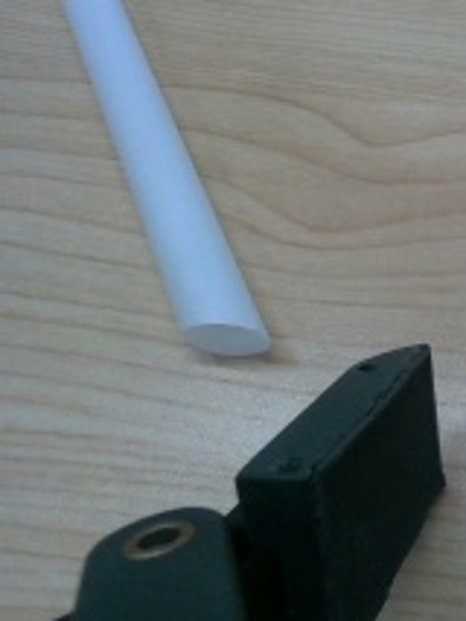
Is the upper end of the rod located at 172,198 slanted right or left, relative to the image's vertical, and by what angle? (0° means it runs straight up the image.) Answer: Left by 23 degrees
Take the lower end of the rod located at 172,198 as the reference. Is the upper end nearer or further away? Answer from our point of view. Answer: Further away
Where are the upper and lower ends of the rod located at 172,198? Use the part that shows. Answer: 89,0 and 238,360
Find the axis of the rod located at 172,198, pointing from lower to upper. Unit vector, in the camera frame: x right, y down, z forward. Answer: (-0.25, -0.70, 0.67)
